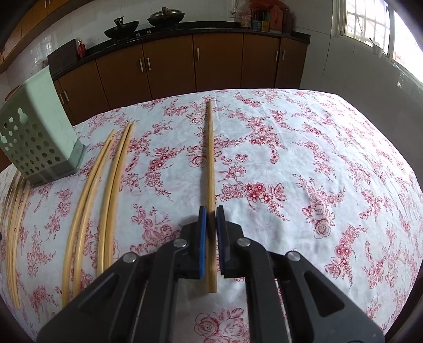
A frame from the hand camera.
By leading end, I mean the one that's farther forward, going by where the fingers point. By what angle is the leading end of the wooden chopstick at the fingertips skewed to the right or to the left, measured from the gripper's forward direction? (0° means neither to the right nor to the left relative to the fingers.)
1 degree left

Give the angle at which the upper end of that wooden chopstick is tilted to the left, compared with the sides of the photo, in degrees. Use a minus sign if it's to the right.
1

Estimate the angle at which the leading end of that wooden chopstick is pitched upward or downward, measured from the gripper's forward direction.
35 degrees up

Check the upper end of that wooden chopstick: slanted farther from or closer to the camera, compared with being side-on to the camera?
Farther

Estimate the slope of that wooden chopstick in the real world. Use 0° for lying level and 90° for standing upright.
0 degrees

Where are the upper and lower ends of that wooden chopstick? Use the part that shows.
[210, 99] and [212, 293]

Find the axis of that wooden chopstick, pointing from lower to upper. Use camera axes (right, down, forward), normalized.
[-0.01, -0.76, 0.64]

